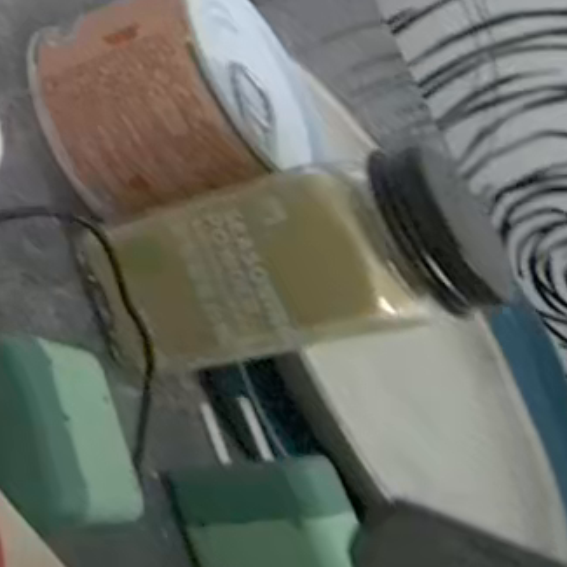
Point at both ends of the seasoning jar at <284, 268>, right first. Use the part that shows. <491, 220> and <100, 311>
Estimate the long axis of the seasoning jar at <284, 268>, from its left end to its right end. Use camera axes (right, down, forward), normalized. (0.90, -0.32, -0.30)
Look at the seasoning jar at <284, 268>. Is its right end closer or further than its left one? Closer
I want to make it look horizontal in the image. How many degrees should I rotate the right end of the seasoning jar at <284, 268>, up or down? Turn it 13° down
